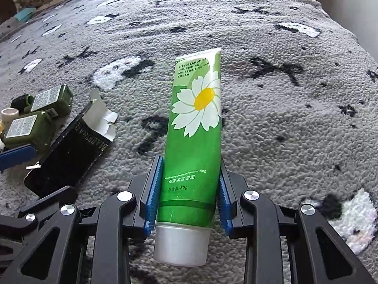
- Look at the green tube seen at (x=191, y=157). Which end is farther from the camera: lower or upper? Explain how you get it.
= Ends: upper (x=197, y=46); lower (x=182, y=265)
Axis, lower to upper (right, down, forward): (0.07, -0.93, 0.37)
Result: upper
